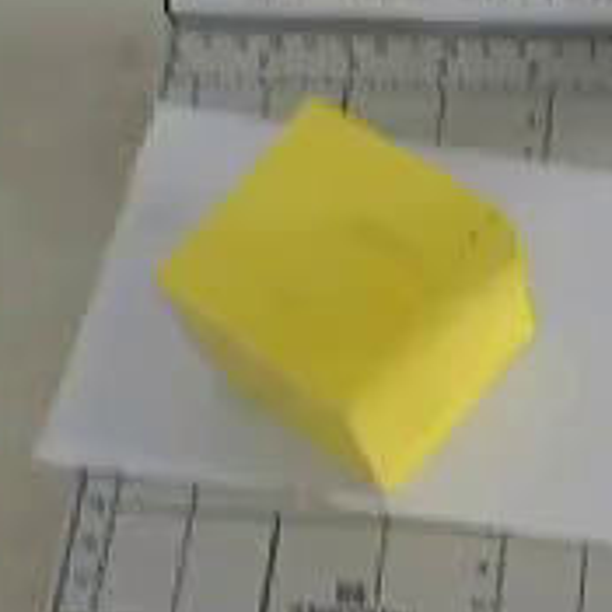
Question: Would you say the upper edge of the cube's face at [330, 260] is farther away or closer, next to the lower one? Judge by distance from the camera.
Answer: farther away

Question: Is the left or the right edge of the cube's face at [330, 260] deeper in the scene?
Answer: left

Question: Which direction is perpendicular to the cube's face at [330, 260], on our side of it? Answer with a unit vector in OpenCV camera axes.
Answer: [-0.22, -0.44, -0.87]

